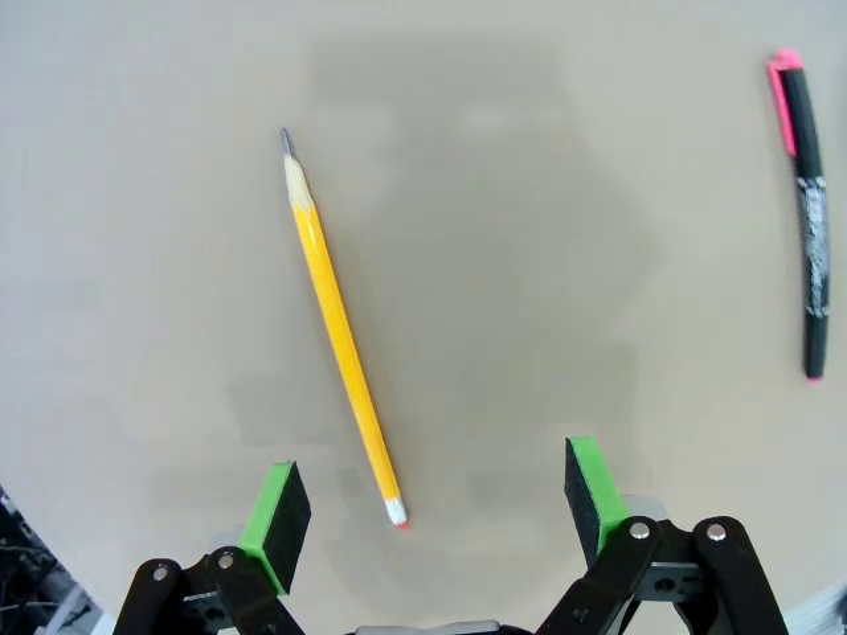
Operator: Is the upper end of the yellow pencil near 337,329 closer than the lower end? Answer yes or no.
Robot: Yes.
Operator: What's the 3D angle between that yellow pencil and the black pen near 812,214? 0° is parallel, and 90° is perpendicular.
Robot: 6 degrees.
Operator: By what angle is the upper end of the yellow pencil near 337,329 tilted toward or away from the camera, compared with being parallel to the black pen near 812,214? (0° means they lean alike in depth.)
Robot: Toward by 2 degrees.
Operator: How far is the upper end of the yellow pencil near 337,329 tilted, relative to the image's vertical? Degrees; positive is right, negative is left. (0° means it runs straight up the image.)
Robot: -17
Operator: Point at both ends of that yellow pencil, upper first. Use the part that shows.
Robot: 282,128 and 403,527
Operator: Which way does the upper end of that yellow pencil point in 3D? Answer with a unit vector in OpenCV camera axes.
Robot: [-0.22, -0.92, -0.32]
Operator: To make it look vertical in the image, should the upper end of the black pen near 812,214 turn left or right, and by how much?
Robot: Turn it right by 6 degrees.
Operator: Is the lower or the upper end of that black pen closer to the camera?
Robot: Upper.
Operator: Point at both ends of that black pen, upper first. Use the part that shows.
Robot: 781,50 and 815,380
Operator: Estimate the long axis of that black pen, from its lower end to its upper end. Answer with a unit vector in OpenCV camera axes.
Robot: [-0.32, -0.90, -0.30]
